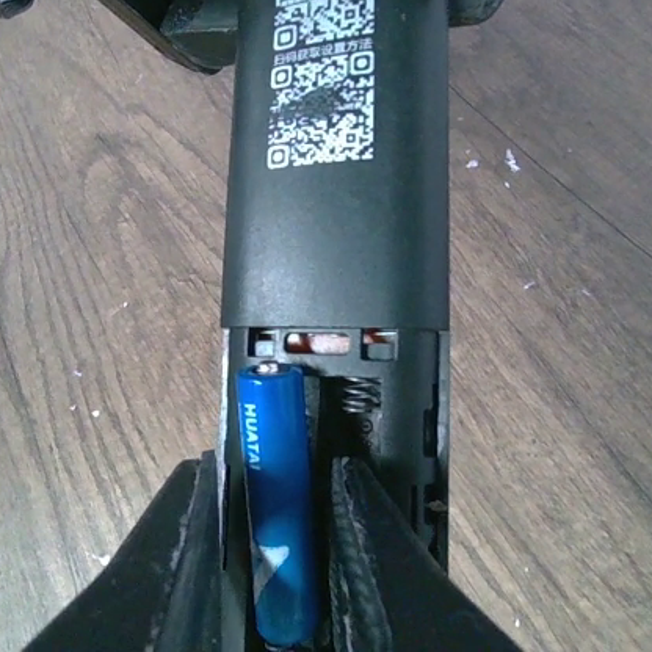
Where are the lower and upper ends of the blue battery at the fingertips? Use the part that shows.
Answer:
(293, 645) and (267, 362)
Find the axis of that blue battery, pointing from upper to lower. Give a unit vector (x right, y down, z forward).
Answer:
x=0.09, y=0.99, z=0.12
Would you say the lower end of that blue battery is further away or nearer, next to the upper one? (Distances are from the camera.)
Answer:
further away
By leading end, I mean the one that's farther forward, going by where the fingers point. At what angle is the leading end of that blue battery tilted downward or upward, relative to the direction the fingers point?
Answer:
upward by 67°
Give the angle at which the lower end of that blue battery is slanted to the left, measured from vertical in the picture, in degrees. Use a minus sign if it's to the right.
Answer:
-5
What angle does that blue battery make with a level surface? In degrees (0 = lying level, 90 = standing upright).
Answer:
31°
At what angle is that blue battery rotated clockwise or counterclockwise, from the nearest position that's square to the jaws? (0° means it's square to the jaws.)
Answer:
counterclockwise by 6°
